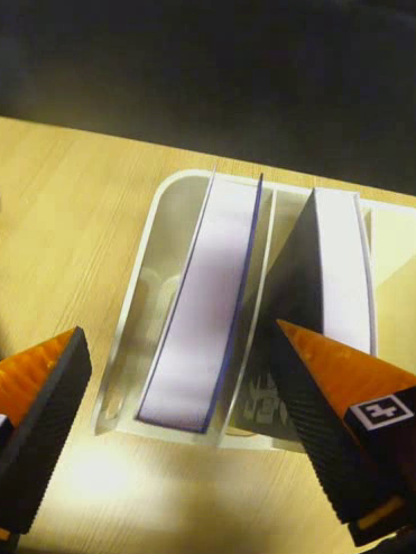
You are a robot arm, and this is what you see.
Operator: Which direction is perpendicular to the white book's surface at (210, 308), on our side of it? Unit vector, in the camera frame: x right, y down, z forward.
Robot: [0.16, -0.41, -0.90]
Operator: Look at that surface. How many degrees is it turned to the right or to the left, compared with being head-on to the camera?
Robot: 10 degrees to the right
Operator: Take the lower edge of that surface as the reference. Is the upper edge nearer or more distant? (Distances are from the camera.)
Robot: more distant
